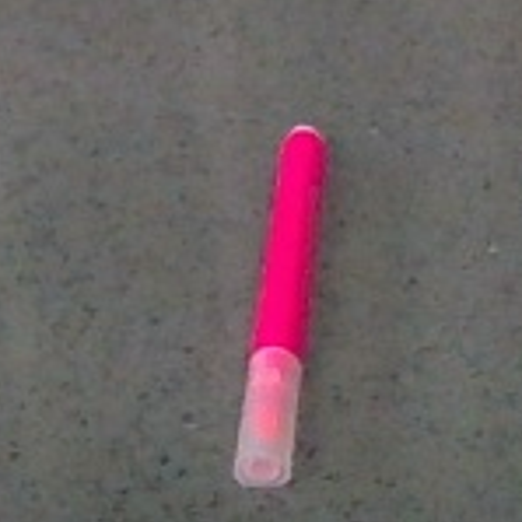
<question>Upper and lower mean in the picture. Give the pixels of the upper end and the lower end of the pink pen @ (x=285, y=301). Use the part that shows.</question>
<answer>(x=307, y=127) and (x=260, y=487)</answer>
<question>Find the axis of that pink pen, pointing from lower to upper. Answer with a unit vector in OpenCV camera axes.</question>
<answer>[0.11, -0.72, 0.69]</answer>
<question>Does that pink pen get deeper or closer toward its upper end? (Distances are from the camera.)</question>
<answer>deeper</answer>
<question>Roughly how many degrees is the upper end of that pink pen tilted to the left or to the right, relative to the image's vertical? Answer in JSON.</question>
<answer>{"direction": "right", "degrees": 8}</answer>
